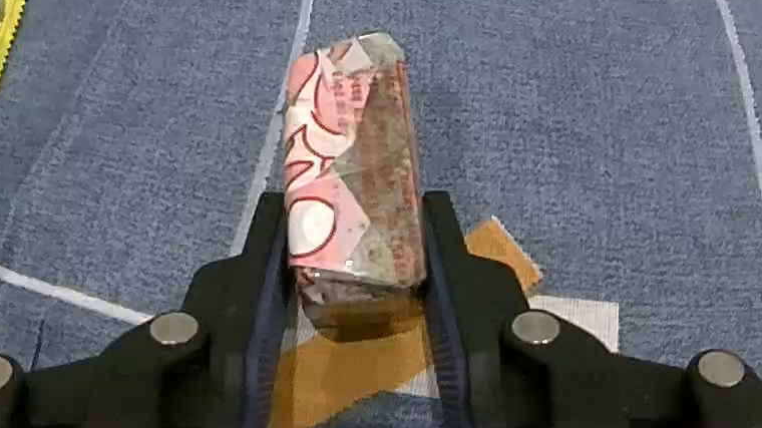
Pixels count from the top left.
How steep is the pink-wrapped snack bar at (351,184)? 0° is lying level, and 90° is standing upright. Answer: 6 degrees
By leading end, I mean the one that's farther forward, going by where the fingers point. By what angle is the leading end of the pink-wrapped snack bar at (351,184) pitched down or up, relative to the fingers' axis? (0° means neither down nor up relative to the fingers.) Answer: 41 degrees up
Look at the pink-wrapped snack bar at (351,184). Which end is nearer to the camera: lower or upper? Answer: the lower end
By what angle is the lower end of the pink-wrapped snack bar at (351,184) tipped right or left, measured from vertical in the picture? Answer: 3 degrees right
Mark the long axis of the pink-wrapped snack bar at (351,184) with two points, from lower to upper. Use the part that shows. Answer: (360,334) and (344,33)
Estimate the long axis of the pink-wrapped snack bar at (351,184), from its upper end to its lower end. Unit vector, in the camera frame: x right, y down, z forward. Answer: x=0.07, y=0.95, z=-0.32
